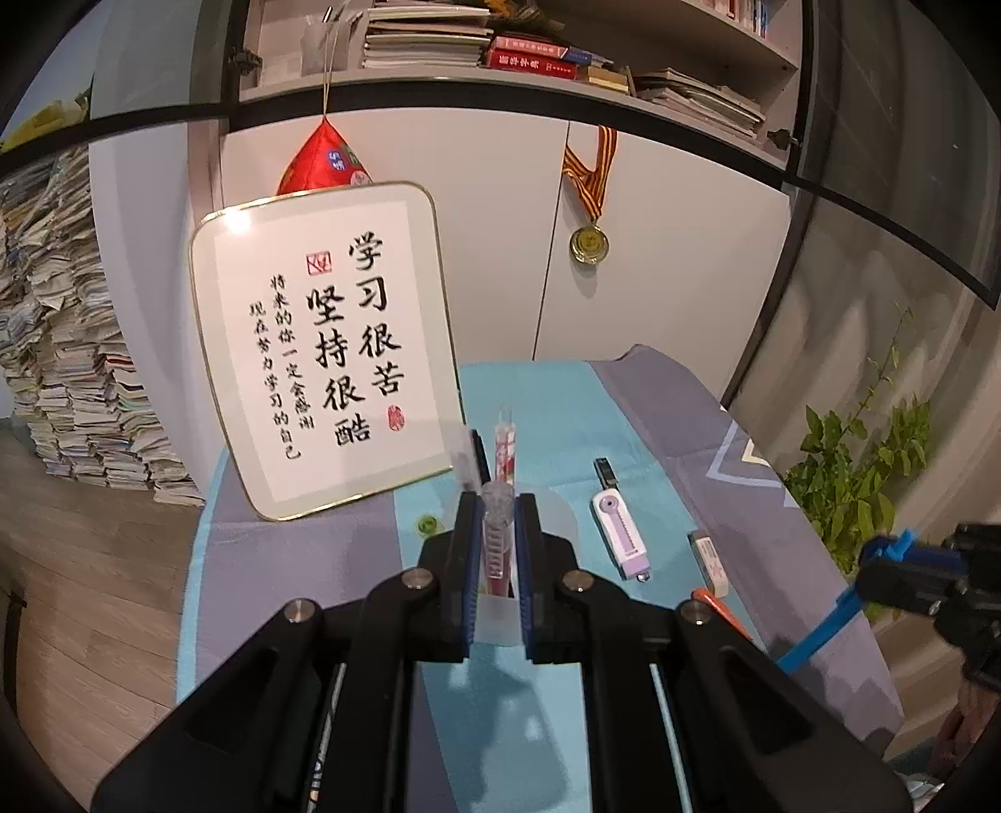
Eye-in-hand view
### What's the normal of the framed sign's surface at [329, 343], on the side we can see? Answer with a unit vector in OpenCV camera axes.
x=0.48, y=0.21, z=-0.85

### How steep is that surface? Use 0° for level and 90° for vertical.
64 degrees

